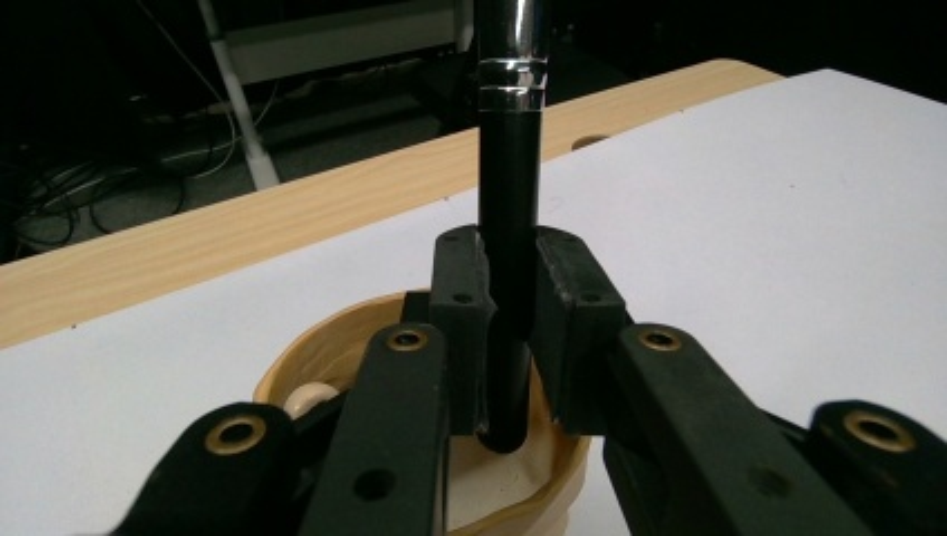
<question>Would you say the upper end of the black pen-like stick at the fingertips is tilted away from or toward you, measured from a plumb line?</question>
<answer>away from me</answer>
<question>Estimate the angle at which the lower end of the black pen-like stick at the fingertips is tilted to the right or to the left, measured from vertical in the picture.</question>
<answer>to the left by 1°</answer>
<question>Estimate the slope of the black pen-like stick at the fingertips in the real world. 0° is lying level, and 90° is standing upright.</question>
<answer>60°</answer>
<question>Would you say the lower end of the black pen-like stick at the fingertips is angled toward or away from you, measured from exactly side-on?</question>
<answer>away from me</answer>
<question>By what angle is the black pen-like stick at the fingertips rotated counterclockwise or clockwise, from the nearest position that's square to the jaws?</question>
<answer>0°</answer>
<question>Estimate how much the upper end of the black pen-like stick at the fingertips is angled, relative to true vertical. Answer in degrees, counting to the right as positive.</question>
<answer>-2</answer>
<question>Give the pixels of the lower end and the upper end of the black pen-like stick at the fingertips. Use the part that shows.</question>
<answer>(508, 450) and (513, 0)</answer>
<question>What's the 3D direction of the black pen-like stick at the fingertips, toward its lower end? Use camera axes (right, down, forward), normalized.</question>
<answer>[0.01, 0.97, 0.23]</answer>
